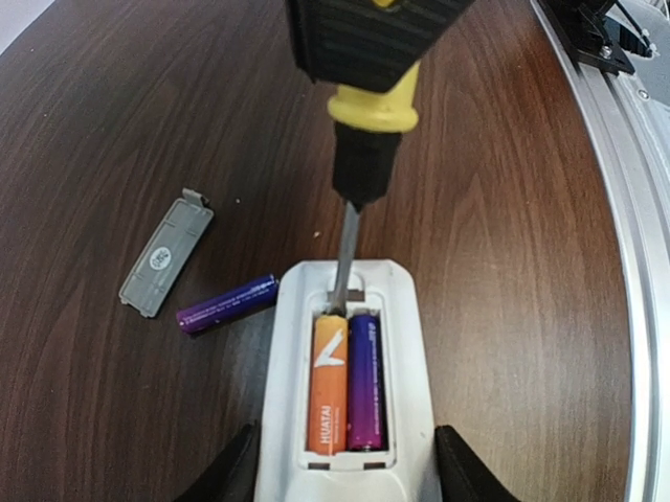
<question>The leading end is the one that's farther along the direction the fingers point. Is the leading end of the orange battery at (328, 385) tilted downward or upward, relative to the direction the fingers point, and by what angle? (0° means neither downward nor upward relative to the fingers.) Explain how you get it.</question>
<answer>Ends: upper (331, 316); lower (326, 454)
Axis, lower to upper (right, down, forward): [0.04, -0.74, 0.67]
Fingers: [0.03, -0.38, 0.92]
Result: 25° upward</answer>
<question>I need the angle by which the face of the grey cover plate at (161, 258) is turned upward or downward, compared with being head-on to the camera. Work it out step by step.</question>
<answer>Normal (right, down, forward): [-0.05, -0.42, -0.91]
Result: 27° upward</answer>
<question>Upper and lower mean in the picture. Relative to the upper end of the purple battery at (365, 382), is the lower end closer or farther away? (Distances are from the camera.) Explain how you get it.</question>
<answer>Ends: lower (367, 450); upper (362, 315)
Axis, upper to lower (right, down, forward): [-0.01, 0.72, -0.70]
Result: closer</answer>
